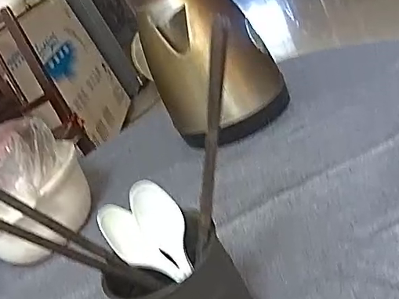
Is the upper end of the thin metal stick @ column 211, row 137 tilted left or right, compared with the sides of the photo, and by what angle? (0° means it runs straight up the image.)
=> 4 degrees right
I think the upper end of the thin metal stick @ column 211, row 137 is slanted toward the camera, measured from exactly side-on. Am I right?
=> yep
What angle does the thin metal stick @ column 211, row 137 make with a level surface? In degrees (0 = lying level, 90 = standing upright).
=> 56 degrees
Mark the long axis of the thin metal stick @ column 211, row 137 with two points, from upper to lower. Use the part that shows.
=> column 220, row 15 and column 201, row 261
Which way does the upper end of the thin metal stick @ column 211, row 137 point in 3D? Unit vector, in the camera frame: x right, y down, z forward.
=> [0.07, -0.98, -0.20]
